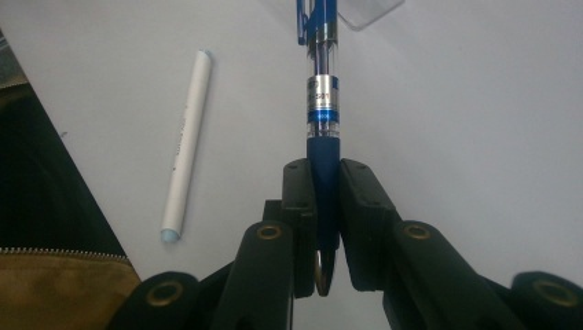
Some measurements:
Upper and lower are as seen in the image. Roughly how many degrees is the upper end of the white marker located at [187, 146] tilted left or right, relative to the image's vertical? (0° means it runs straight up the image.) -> 11° right
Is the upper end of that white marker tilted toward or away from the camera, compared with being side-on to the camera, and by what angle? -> 18° away from the camera
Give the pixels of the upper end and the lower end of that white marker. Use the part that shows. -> [206, 51] and [168, 241]
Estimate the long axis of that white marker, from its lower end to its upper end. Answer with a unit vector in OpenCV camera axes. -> x=0.09, y=-0.96, z=0.27
